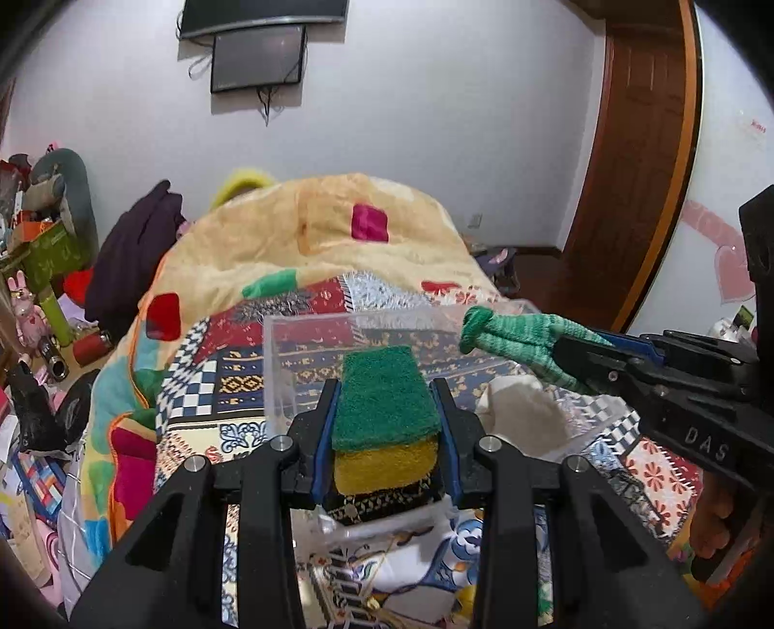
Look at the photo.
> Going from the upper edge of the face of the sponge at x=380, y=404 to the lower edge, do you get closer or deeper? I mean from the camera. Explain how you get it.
Normal (right, down, forward): x=-0.06, y=-0.93, z=-0.35
Result: closer
